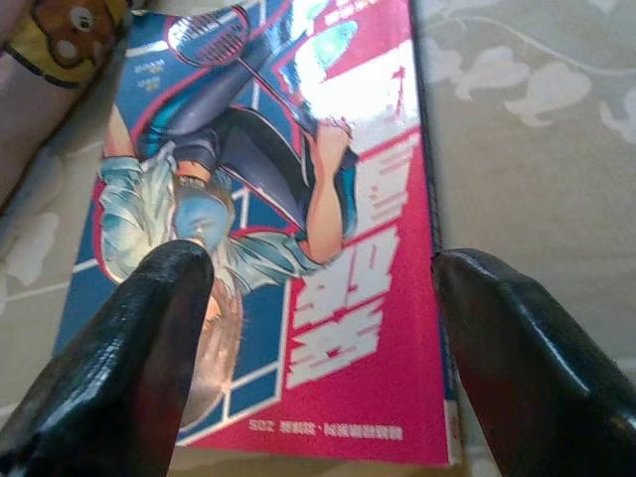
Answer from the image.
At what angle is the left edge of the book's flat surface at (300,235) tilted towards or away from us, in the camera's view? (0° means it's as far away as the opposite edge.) Away by 21°.
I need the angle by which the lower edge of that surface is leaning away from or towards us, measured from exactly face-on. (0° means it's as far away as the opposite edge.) Towards by 22°.
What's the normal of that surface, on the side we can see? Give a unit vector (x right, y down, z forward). (-0.30, -0.35, -0.89)
